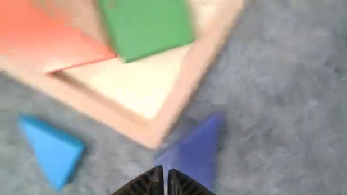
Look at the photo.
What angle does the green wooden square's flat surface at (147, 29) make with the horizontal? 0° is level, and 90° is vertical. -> 3 deg
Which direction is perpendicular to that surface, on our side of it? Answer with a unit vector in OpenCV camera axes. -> x=0.05, y=0.22, z=-0.97
